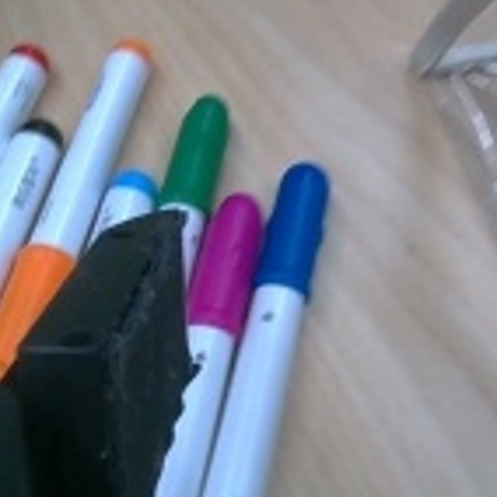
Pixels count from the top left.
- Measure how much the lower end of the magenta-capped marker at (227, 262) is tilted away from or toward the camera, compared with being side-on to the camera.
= Toward by 29 degrees
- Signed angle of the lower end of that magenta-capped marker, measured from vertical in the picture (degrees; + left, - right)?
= 15
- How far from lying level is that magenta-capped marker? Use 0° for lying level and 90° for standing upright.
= 0 degrees
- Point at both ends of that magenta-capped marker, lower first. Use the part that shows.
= (209, 331) and (245, 193)
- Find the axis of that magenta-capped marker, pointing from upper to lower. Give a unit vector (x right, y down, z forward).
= (-0.20, 0.84, -0.51)
